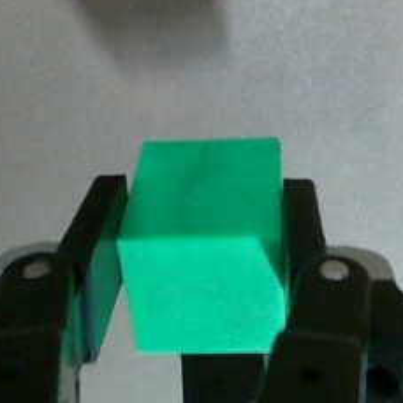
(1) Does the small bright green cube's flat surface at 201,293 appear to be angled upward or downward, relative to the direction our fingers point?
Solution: Down
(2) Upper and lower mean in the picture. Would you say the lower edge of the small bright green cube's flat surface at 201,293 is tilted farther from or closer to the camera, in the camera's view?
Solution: Farther
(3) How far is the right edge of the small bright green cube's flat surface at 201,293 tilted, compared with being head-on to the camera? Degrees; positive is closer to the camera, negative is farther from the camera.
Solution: 9
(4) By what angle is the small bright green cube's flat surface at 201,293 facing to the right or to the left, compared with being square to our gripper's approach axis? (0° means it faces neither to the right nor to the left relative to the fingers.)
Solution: Left by 3 deg
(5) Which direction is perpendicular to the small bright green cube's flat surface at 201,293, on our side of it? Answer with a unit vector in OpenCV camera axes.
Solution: (-0.11, 0.59, -0.80)
